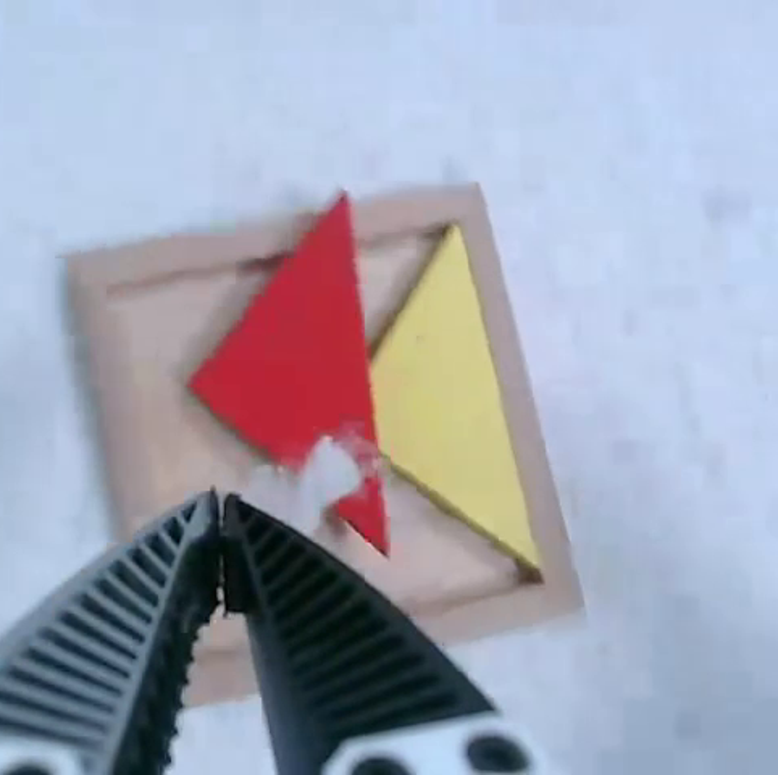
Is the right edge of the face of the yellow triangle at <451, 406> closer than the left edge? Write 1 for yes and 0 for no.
0

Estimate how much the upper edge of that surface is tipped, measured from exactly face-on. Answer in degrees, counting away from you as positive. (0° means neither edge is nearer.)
4

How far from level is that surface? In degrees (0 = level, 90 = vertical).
2°

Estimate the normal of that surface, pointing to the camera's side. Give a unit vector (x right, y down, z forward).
x=0.27, y=-0.10, z=-0.96

